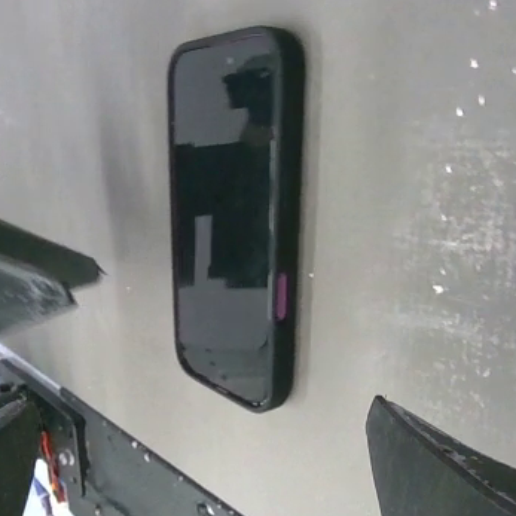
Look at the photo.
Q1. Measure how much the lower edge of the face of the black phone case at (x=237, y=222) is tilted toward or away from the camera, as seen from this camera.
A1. 8 degrees away from the camera

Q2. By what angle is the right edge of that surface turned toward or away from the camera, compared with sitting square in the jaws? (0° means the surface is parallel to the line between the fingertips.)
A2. 54 degrees toward the camera

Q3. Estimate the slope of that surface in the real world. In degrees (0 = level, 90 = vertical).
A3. 1 degree

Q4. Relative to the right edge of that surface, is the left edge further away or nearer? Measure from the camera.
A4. further away

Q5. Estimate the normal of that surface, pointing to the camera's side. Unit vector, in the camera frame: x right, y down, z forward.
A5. x=-0.76, y=0.12, z=-0.64

